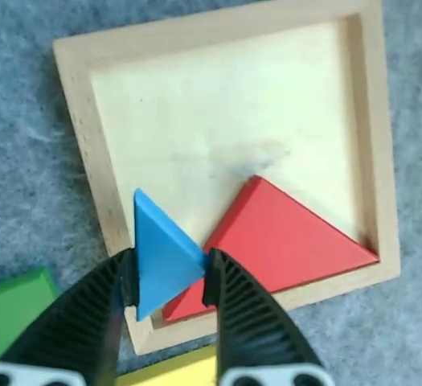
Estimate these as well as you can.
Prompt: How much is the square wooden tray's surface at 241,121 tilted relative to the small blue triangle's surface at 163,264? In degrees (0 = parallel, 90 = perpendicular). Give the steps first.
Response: Normal (right, down, forward): x=0.28, y=0.19, z=-0.94
Other normal: x=-0.05, y=0.36, z=-0.93
Result: 21 degrees.

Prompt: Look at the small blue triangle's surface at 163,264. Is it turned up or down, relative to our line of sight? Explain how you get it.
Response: Normal (right, down, forward): x=-0.05, y=0.36, z=-0.93
Result: Down.

